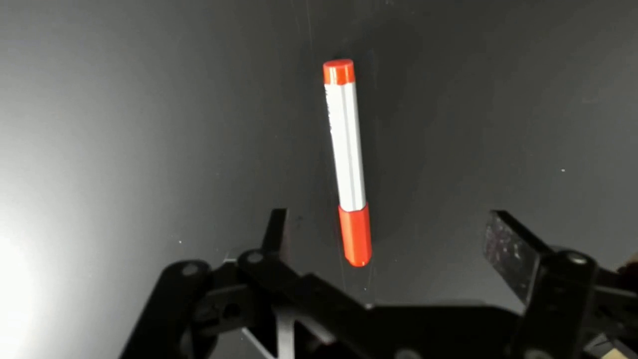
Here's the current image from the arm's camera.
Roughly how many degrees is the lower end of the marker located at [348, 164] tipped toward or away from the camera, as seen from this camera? Away by 30°.
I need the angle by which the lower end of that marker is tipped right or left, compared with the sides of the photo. Right by 6°.
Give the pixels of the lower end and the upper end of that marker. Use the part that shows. [360, 266] and [336, 59]
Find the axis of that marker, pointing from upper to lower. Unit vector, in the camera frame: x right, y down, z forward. x=0.14, y=0.86, z=0.48
